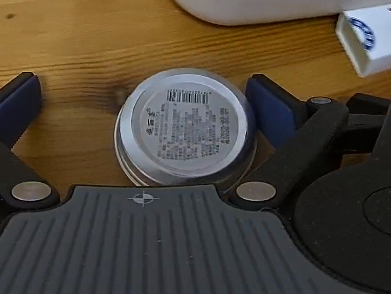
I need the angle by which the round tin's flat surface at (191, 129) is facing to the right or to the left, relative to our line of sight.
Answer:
6 deg to the right
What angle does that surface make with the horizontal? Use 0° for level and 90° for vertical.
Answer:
8 deg
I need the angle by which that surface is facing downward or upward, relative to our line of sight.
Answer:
16 deg upward
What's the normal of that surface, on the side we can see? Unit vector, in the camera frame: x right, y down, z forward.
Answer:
x=0.11, y=-0.24, z=-0.97
